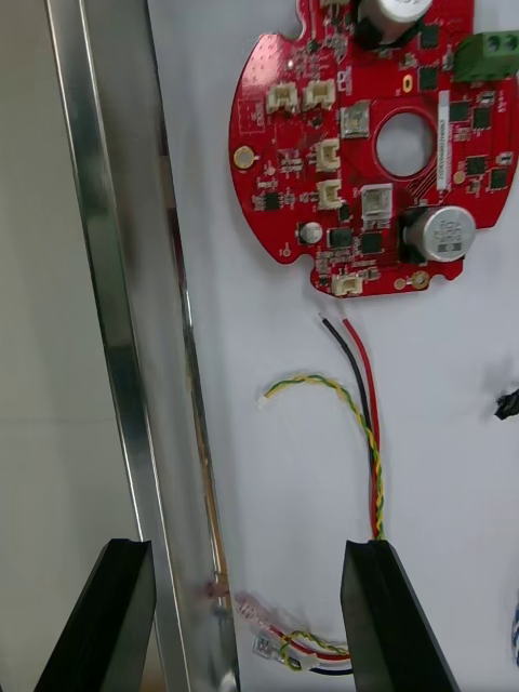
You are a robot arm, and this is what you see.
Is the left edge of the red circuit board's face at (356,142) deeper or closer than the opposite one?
Closer

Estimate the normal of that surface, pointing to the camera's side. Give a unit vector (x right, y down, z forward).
x=0.10, y=0.27, z=-0.96

